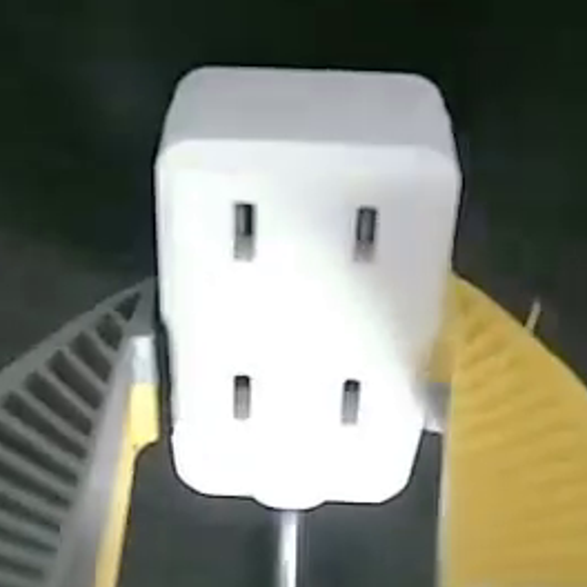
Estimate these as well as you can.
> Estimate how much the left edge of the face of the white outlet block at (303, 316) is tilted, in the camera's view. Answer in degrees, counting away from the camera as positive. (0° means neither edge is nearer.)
-1
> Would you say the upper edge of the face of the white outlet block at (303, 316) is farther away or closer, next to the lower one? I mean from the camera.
closer
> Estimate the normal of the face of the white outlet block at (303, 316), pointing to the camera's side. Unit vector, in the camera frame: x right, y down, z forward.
[0.01, 0.64, -0.77]
